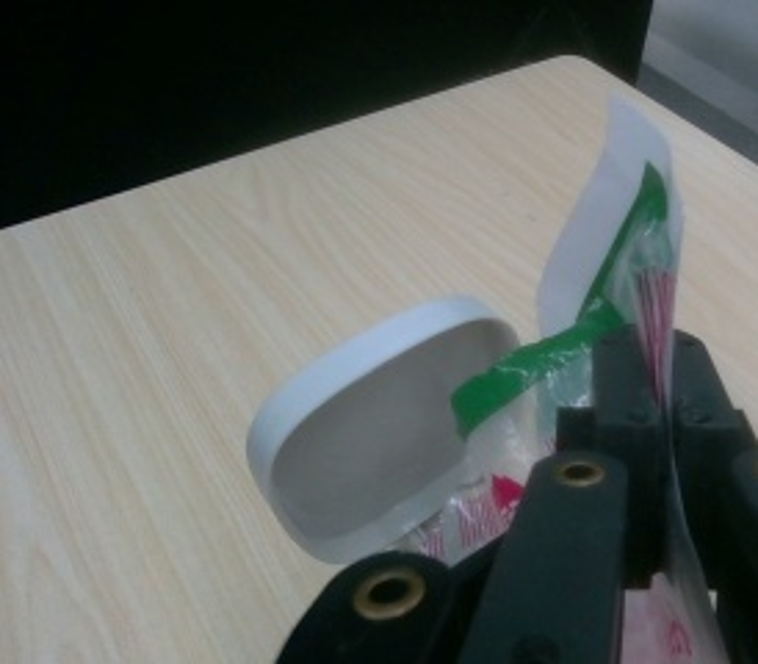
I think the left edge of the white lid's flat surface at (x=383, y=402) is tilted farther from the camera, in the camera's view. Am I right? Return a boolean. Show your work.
Normal (right, down, forward): (0.57, 0.60, -0.57)
Result: False
